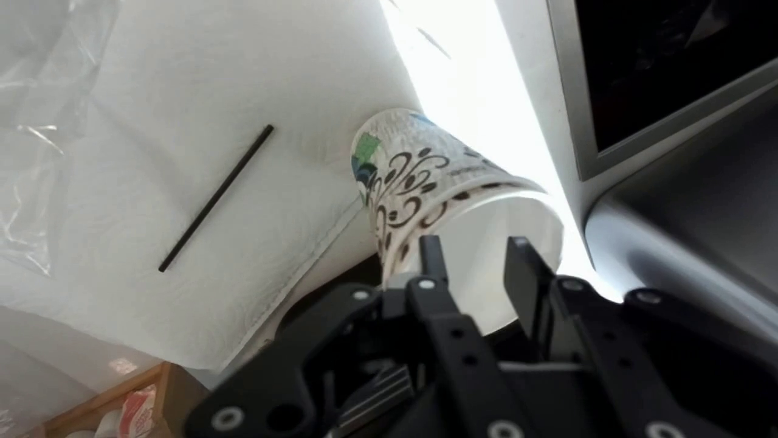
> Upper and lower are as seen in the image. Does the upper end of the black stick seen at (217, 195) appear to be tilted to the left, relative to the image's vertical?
No.
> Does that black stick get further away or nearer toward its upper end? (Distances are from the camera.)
Nearer.
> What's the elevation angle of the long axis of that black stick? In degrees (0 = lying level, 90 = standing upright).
1°.
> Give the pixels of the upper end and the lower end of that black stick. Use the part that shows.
(271, 125) and (159, 271)
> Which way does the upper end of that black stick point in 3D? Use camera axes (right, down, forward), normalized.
[0.65, -0.73, -0.20]
